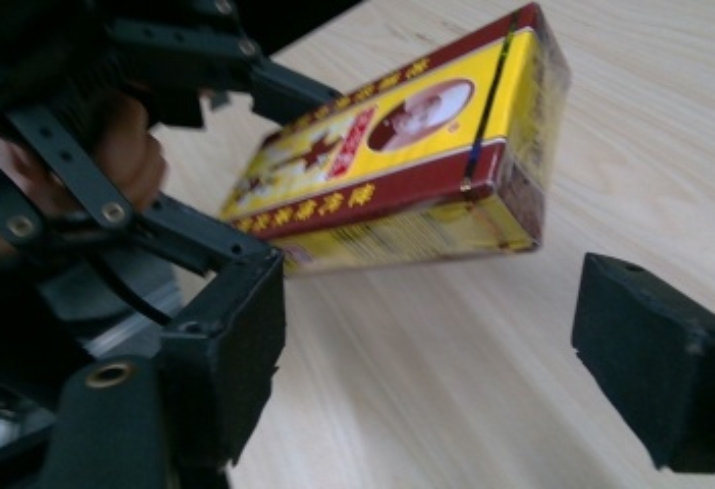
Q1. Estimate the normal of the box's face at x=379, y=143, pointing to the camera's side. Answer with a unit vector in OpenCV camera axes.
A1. (-0.64, -0.49, -0.60)

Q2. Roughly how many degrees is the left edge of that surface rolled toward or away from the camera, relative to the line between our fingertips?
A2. Away by 37°

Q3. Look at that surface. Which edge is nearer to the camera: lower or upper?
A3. Lower

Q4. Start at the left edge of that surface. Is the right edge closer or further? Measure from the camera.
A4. Closer

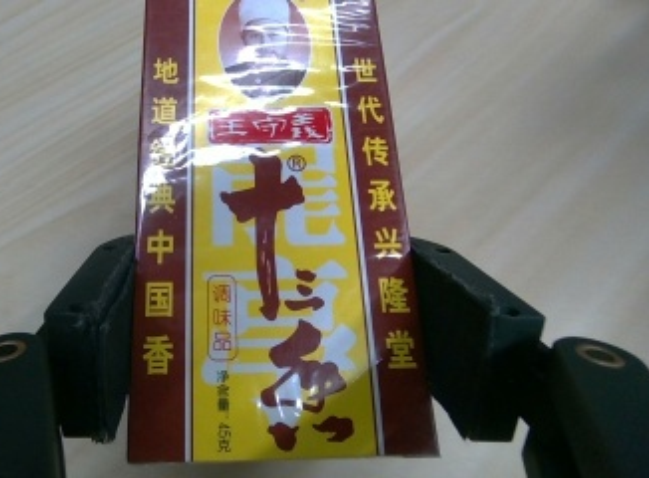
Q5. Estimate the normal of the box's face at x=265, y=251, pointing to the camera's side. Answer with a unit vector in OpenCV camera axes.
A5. (0.24, -0.30, -0.92)

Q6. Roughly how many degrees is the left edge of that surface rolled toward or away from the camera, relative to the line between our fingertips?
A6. Toward by 2°

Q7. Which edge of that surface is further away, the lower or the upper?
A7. Upper

